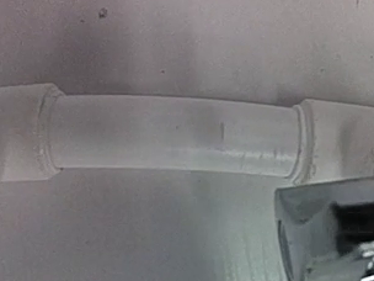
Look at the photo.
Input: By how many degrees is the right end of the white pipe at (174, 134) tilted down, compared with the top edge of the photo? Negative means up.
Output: 3
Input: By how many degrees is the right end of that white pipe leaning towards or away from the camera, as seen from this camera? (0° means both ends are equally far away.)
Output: Towards the camera by 3°
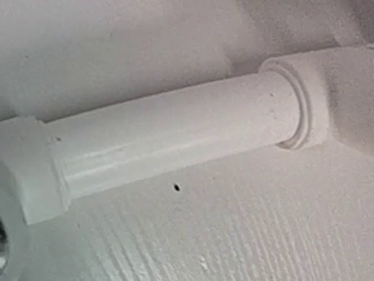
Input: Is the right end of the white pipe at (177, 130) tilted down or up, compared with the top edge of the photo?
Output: Up
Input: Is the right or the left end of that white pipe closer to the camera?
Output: The left end
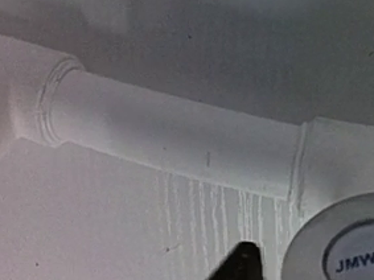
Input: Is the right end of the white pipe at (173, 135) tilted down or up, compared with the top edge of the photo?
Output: Down
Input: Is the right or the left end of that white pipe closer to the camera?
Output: The right end
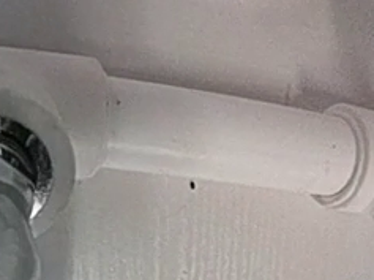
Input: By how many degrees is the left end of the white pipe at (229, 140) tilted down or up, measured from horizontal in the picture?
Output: Up by 11°
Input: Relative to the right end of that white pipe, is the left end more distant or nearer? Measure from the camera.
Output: Nearer
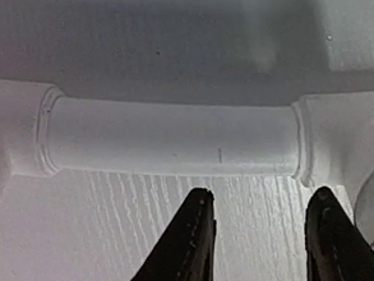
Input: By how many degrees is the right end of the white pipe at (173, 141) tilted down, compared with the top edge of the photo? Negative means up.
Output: 3
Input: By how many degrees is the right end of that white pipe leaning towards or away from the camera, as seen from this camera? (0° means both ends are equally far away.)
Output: Towards the camera by 6°
